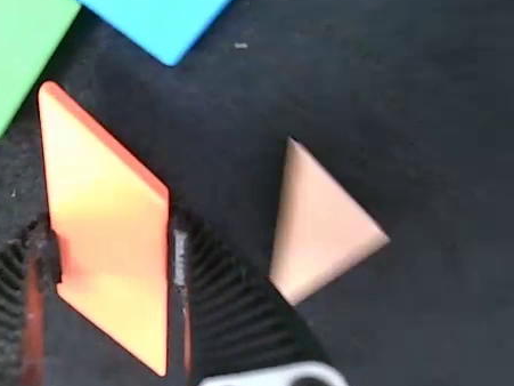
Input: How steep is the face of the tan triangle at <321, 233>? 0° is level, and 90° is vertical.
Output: 2 degrees
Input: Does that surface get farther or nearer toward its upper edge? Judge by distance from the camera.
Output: nearer
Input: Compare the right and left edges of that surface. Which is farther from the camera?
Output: the right edge
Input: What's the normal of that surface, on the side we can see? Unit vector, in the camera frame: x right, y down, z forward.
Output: x=0.19, y=0.44, z=-0.88
